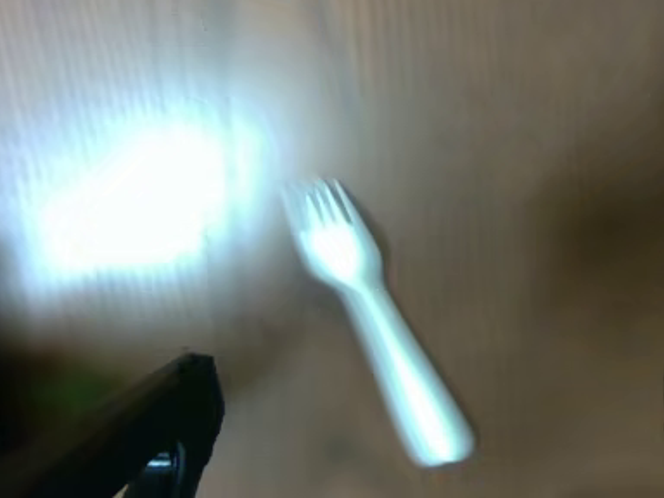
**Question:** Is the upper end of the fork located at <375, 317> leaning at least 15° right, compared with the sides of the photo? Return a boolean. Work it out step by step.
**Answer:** Ends: upper <306, 179>; lower <451, 466>
Result: false

